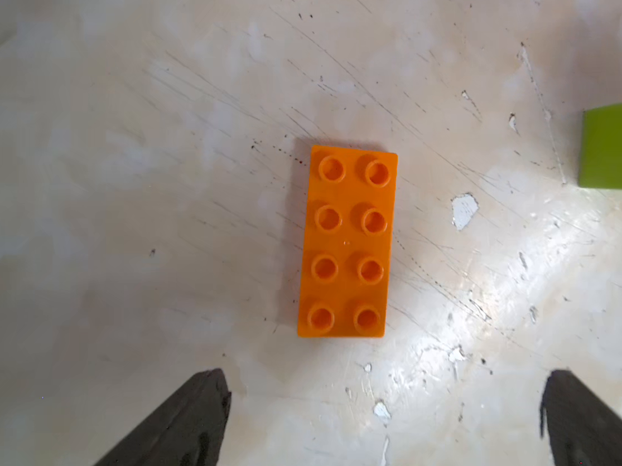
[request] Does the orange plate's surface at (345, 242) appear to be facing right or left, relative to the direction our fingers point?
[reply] Right
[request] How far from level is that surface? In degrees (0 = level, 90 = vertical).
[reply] 1°
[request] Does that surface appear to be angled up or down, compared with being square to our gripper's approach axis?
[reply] Up
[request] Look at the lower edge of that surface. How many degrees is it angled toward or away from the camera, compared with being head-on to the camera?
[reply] 8° away
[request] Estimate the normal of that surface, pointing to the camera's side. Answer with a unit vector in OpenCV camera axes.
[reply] x=0.01, y=0.12, z=-0.99
